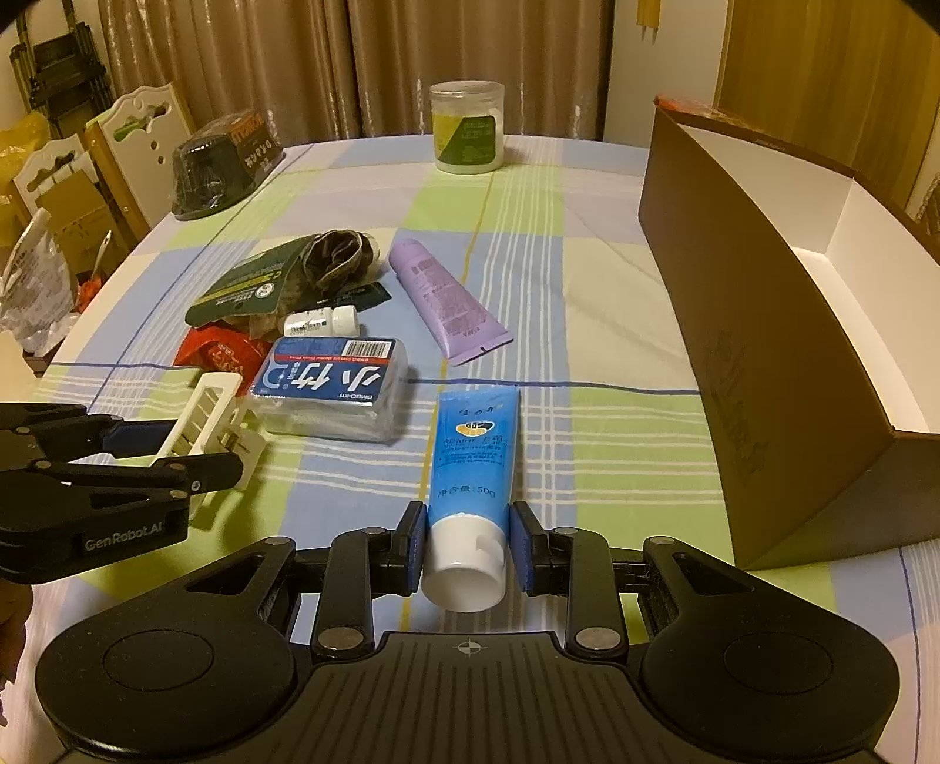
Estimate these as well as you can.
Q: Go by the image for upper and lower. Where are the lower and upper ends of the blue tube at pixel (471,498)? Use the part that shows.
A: (458,611) and (483,384)
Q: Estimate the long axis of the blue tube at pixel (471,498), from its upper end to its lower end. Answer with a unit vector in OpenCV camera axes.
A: (-0.08, 0.50, -0.86)
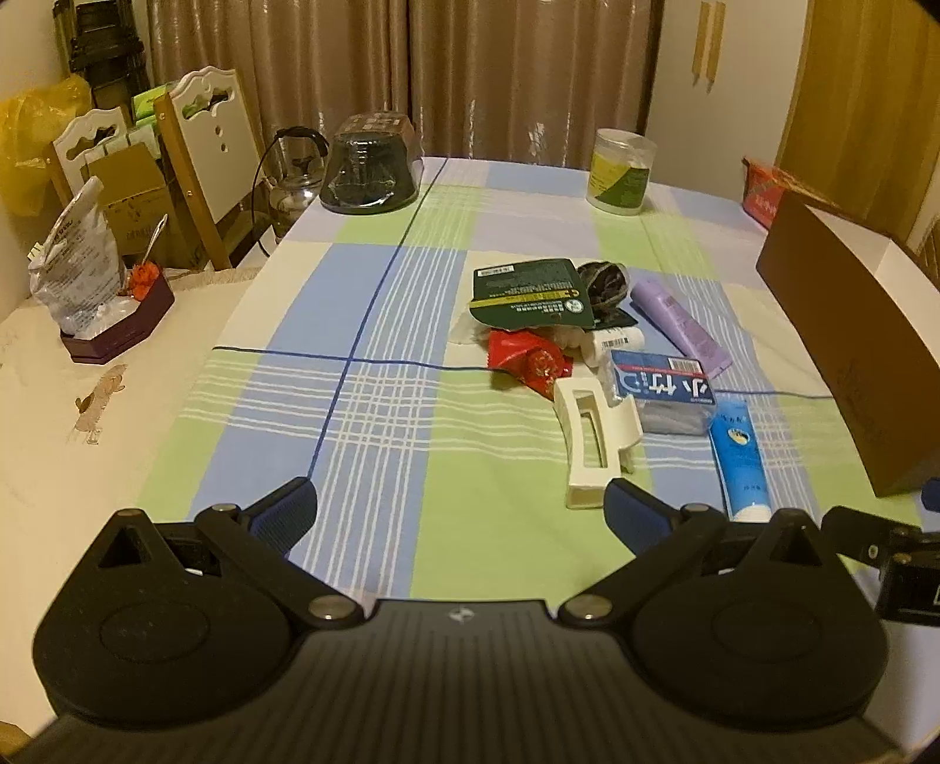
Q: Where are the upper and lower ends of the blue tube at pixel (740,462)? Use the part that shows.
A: (724,400) and (752,525)
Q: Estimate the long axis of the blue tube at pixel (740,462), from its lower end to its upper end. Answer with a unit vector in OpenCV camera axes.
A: (0.29, -0.55, 0.78)
